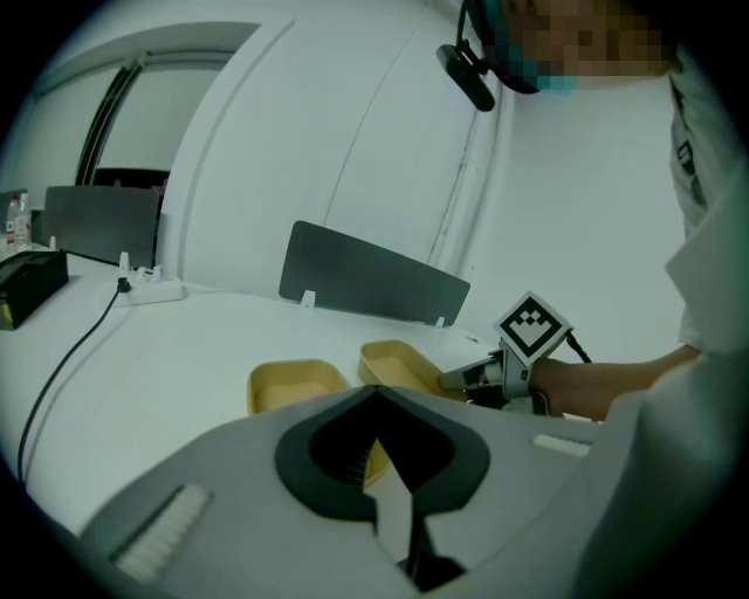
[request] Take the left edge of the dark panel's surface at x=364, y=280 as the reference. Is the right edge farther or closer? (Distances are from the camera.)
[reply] Farther.
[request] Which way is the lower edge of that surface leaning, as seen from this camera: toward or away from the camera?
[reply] Away from the camera.
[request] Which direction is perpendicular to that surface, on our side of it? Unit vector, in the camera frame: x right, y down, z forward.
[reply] (0.37, 0.38, -0.85)
